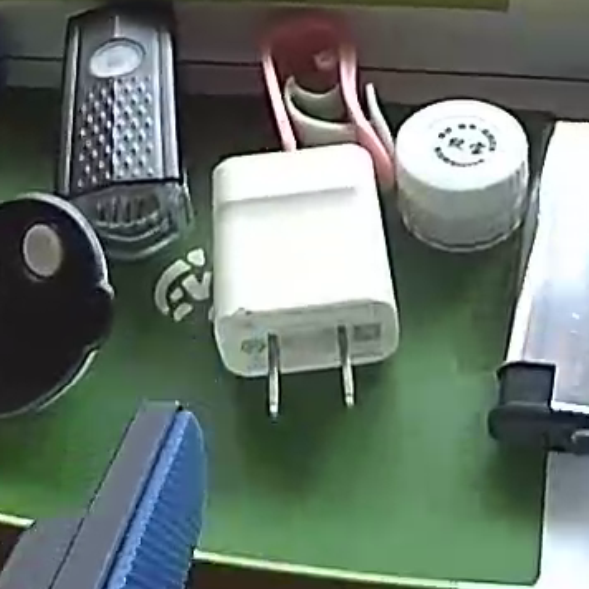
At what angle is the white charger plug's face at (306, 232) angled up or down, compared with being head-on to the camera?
up by 40 deg
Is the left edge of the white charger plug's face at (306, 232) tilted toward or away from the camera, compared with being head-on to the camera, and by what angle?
away by 6 deg
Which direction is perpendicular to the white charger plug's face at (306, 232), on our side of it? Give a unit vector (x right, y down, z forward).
[-0.09, -0.59, -0.80]
